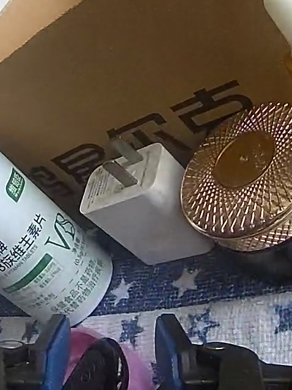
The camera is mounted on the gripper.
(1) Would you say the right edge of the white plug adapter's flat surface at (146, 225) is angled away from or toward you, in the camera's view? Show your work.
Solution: Normal (right, down, forward): [-0.18, 0.77, -0.61]
Result: toward
